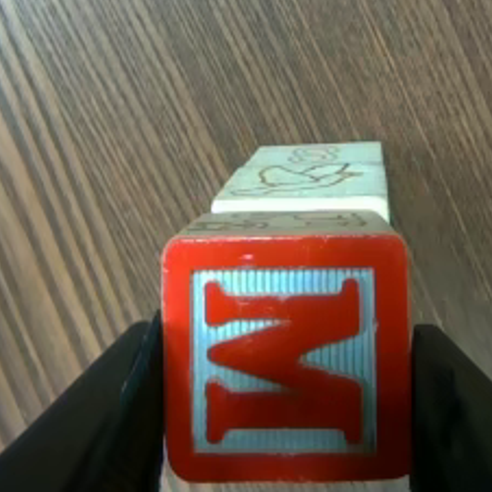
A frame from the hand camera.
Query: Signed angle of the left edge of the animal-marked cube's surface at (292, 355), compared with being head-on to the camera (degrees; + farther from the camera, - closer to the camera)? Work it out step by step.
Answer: Normal (right, down, forward): (-0.13, 0.27, -0.95)
Result: 4
